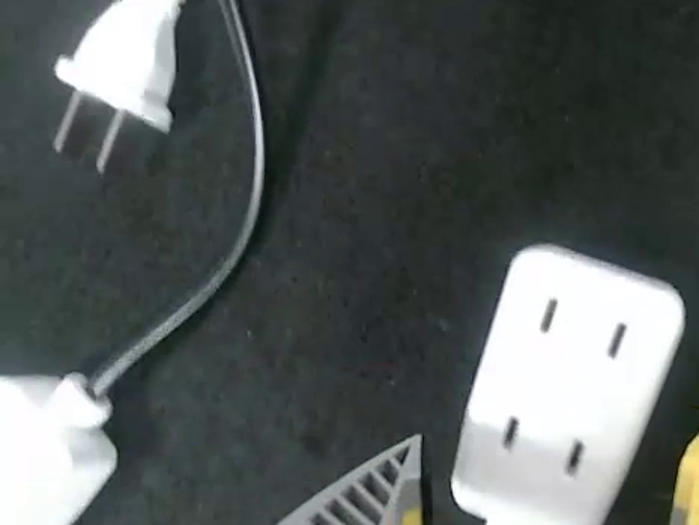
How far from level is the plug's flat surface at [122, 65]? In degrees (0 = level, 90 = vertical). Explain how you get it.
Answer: Normal (right, down, forward): [-0.07, 0.07, -1.00]
Up: [-0.39, -0.11, -0.91]
Result: 22°
